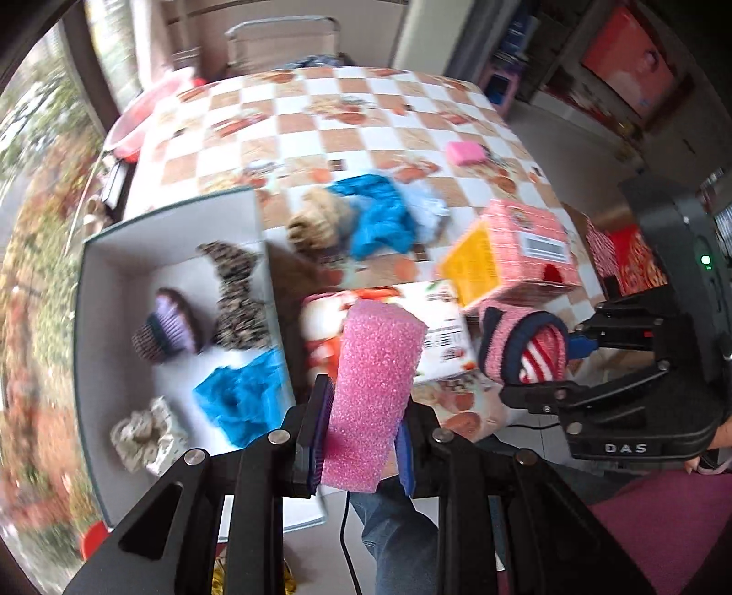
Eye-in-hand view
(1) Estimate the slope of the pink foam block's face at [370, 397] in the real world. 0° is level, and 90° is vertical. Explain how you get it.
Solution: Normal (right, down, forward): [0.03, 0.11, -0.99]
Up: [0.17, -0.34, -0.92]
Result: 27 deg
